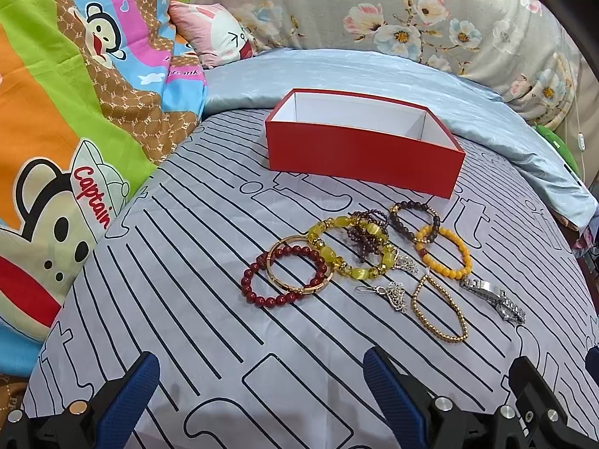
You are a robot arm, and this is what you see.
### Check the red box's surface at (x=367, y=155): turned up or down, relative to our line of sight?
Down.

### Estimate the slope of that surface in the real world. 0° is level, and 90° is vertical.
89°.

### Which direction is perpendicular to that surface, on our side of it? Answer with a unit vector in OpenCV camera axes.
x=-0.18, y=0.68, z=-0.71

